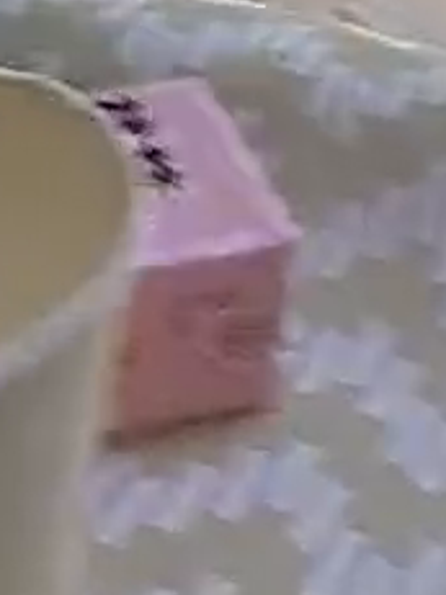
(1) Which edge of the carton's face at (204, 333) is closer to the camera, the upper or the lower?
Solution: Upper
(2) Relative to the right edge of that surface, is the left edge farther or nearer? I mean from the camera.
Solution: Nearer
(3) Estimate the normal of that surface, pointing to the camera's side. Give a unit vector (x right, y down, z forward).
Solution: [0.33, 0.57, -0.75]
